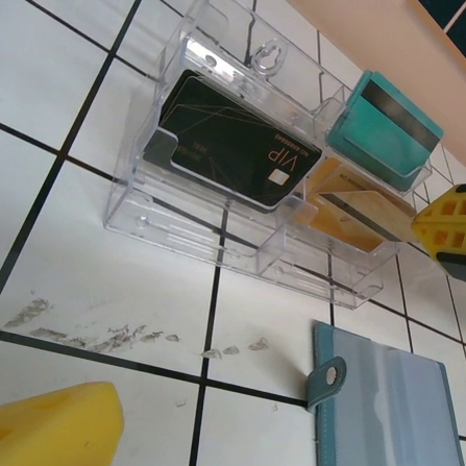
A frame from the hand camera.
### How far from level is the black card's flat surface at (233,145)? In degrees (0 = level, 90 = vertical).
72 degrees

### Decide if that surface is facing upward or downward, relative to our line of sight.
downward

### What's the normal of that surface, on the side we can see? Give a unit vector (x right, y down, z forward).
x=0.12, y=0.62, z=-0.78

